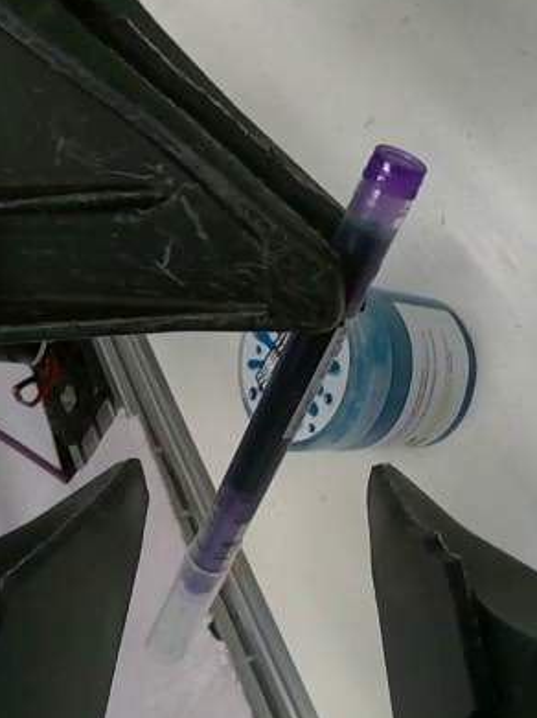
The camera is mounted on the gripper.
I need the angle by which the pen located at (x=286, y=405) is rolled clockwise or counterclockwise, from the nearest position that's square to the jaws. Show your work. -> Ends: upper (x=412, y=155); lower (x=159, y=658)
Axis, lower to upper (right, down, forward): x=0.38, y=-0.80, z=-0.47
Fingers: x=0.02, y=-0.74, z=0.67
Result: Clockwise by 23°.
